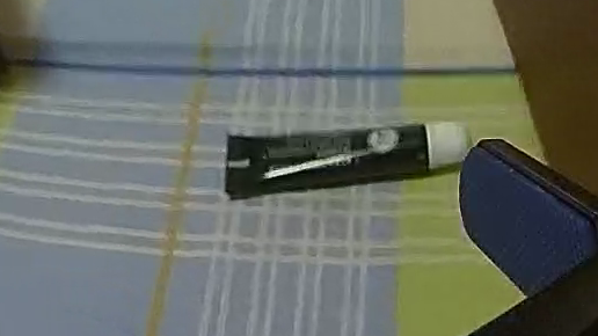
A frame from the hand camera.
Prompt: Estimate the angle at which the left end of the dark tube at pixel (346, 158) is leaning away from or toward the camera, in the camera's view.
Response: away by 3 degrees

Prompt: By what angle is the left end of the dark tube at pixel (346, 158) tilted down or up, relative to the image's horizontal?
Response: down by 6 degrees

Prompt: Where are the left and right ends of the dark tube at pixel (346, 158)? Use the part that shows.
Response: (222, 169) and (469, 145)

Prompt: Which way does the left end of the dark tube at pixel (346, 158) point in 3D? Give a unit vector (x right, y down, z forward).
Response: (-0.99, 0.08, 0.11)

